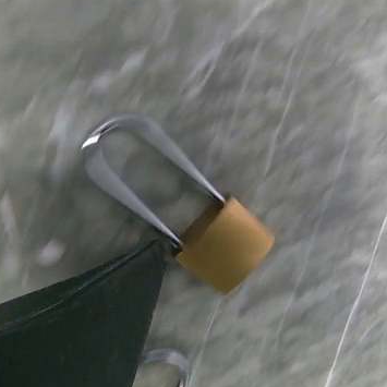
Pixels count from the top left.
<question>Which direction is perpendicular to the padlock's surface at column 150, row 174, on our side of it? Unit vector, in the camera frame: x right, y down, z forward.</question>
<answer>[0.31, 0.28, -0.91]</answer>
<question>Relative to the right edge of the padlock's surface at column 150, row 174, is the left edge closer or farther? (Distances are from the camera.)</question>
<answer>Closer</answer>
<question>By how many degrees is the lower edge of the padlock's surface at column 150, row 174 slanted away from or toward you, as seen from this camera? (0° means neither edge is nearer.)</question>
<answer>14° away</answer>
